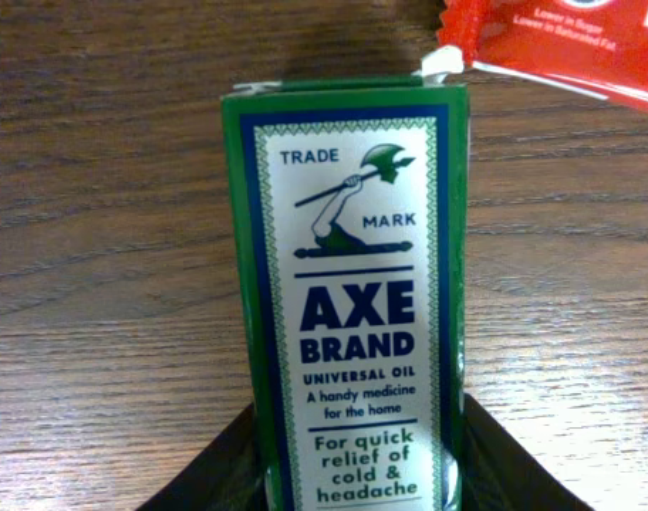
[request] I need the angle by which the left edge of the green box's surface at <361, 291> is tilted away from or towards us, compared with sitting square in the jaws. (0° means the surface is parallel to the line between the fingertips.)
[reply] Towards by 4 deg
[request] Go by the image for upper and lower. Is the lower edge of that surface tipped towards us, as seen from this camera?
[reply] No
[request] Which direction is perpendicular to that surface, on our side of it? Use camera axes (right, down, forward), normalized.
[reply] (-0.02, 0.23, -0.97)
